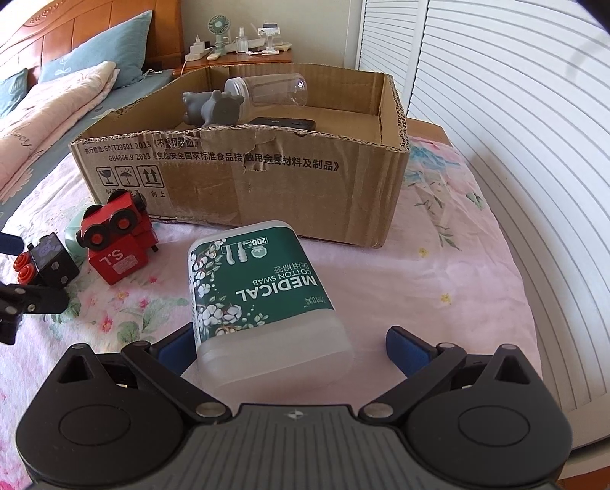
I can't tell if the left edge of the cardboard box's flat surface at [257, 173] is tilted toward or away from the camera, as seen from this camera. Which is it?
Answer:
away
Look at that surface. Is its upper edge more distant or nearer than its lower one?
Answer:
nearer
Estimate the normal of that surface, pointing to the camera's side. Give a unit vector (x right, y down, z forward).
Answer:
x=-0.19, y=0.70, z=-0.68
